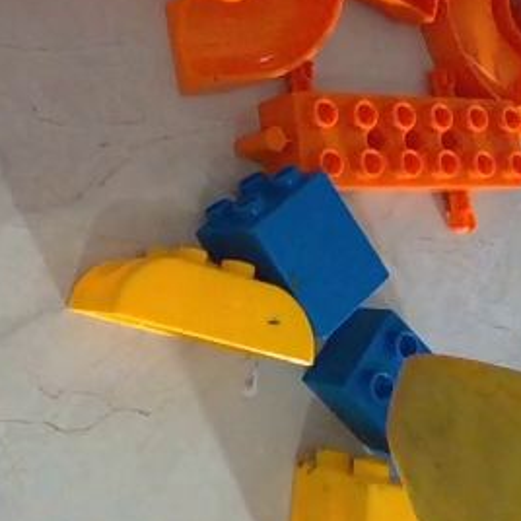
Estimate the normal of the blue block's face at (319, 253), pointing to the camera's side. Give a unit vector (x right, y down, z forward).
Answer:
(0.57, -0.03, -0.82)
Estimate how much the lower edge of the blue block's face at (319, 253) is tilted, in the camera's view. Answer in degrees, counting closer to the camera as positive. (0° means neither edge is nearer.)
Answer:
3
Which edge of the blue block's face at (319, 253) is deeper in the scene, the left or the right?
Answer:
right
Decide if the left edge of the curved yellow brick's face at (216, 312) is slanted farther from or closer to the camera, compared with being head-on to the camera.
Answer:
closer
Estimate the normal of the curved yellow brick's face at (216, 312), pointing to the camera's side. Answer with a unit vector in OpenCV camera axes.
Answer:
(0.58, -0.03, -0.82)
